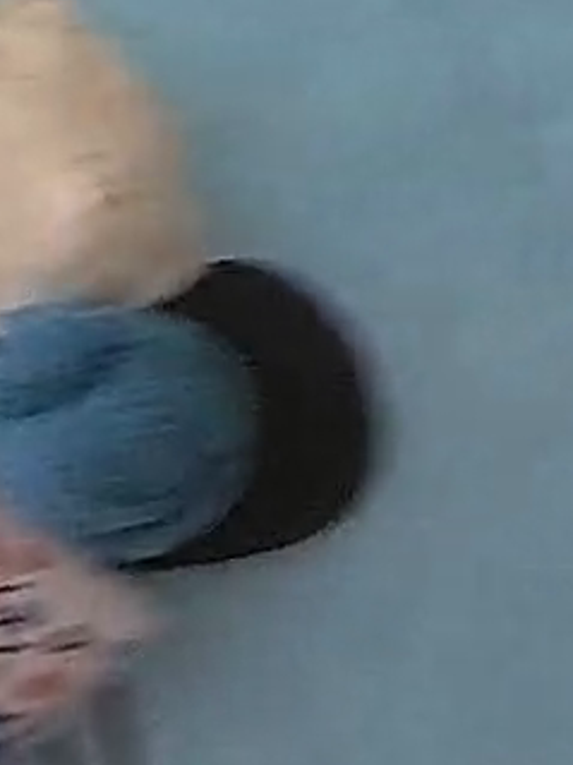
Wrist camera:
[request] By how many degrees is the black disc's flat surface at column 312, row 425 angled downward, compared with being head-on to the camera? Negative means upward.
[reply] -16
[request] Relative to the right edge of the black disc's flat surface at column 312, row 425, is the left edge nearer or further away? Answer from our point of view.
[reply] Nearer.
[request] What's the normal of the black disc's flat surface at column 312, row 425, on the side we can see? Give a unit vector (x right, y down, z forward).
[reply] x=0.43, y=-0.28, z=-0.86
